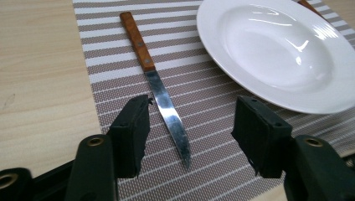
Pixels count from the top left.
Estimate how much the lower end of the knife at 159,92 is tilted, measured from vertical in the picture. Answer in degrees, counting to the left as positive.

-24

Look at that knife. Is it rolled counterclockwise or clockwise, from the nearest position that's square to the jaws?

Counterclockwise

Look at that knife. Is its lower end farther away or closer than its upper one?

Closer

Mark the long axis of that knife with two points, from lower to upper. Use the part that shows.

193,166 and 123,12

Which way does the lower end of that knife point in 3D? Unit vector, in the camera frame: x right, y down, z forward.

x=0.41, y=0.84, z=-0.37

